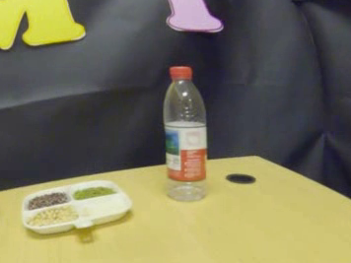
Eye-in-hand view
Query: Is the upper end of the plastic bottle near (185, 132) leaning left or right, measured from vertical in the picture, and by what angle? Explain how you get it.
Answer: Ends: upper (180, 66); lower (185, 200)
Result: Left by 2 degrees.
